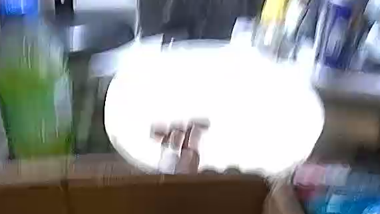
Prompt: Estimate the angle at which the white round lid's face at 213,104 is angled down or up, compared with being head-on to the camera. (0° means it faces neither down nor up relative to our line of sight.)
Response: up by 54 deg

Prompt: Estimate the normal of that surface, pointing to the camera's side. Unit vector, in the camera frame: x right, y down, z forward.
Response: x=0.06, y=-0.81, z=-0.59

